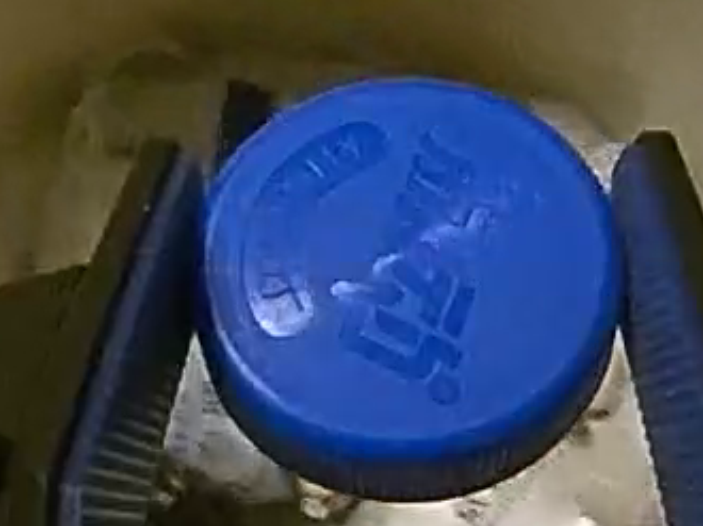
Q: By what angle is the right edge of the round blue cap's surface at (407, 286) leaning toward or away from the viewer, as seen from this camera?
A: 0 deg.
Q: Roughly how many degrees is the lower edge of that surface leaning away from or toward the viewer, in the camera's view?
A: Toward by 22 deg.
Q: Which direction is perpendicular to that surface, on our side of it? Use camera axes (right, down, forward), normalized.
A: x=-0.04, y=-0.40, z=-0.92
